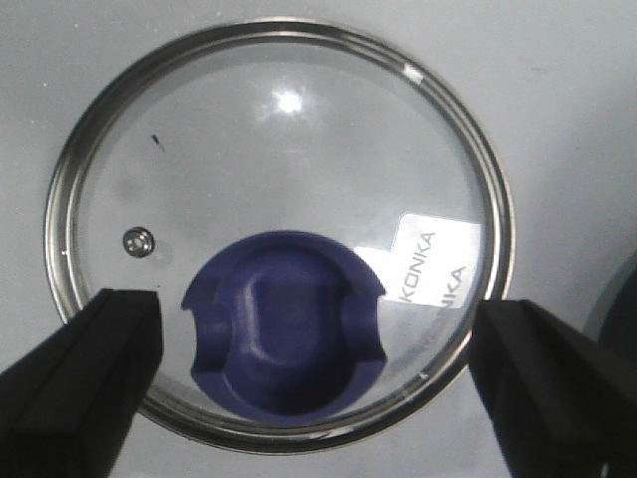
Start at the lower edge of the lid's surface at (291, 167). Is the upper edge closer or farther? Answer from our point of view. closer
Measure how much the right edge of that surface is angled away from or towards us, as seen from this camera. away from us by 2 deg
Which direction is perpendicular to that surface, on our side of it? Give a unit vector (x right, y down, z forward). (0.08, 0.33, -0.94)
